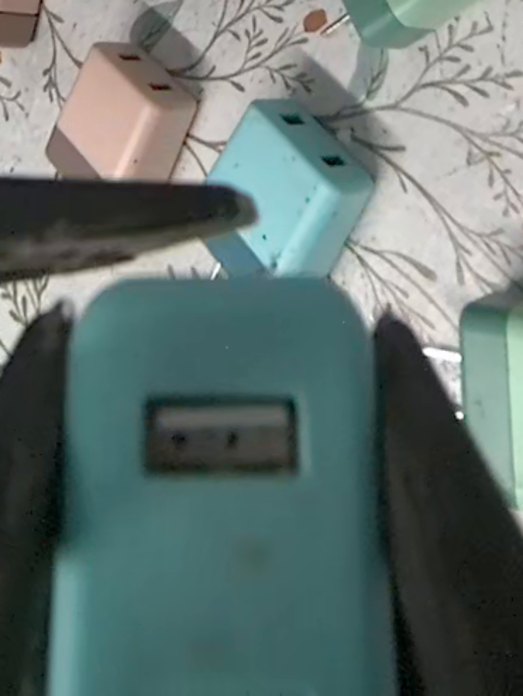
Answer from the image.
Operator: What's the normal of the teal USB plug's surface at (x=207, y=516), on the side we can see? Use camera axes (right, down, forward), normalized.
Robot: x=0.04, y=0.07, z=-1.00
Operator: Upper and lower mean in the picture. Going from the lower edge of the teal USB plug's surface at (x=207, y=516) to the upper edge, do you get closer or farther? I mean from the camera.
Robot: Closer.
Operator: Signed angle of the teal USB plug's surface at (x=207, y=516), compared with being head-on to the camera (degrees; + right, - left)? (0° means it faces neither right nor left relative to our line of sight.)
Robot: 0
